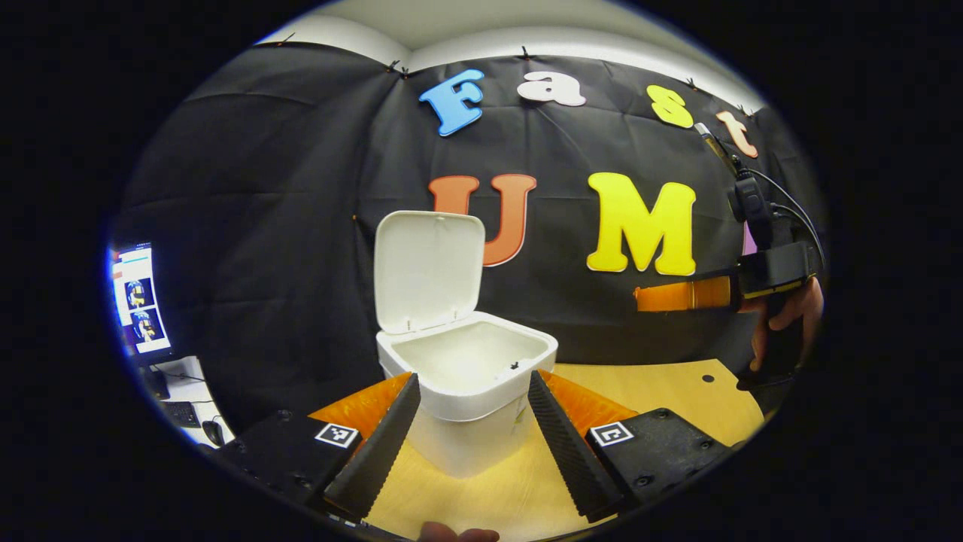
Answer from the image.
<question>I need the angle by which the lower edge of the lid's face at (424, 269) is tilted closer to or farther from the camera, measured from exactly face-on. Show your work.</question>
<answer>Normal (right, down, forward): [0.72, 0.21, -0.66]
Result: 14 degrees farther from the camera</answer>
